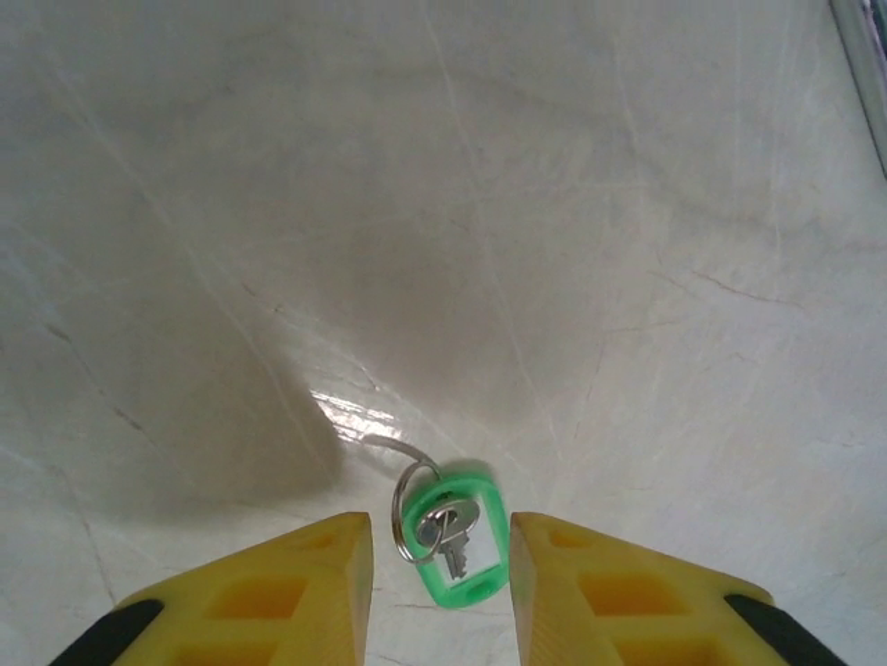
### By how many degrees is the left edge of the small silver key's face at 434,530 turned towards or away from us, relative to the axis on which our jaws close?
Towards by 22 degrees.

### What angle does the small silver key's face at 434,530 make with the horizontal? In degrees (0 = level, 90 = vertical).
1 degree.

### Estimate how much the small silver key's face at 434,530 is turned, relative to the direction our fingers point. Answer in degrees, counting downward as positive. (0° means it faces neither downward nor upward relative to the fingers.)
8

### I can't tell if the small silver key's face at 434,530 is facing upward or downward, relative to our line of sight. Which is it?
Down.

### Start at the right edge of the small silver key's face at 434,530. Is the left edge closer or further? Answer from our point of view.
Closer.

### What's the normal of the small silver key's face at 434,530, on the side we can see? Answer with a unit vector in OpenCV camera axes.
[0.38, 0.52, -0.76]

